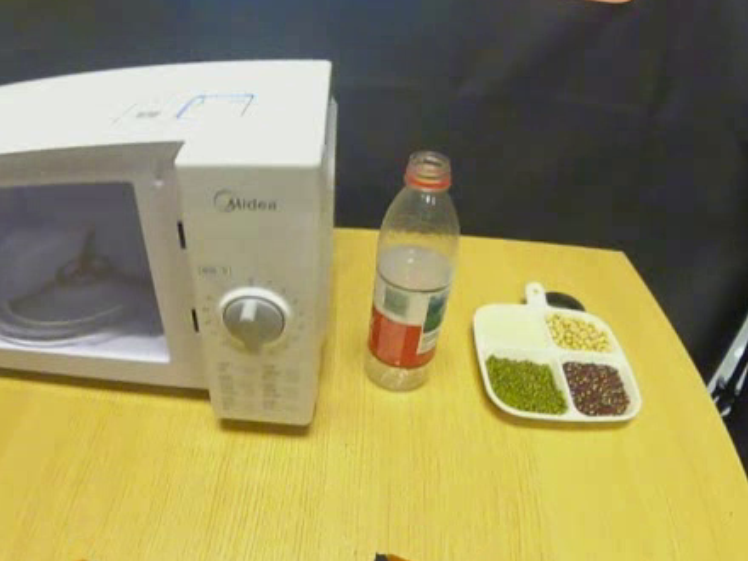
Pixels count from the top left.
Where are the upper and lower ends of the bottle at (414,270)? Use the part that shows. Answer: (433,151) and (387,389)
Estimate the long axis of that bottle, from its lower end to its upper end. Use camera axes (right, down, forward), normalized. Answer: [0.13, -0.89, -0.44]
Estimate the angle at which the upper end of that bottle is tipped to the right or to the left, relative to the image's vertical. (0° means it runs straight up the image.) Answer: 11° to the right
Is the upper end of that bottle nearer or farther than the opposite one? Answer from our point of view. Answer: nearer
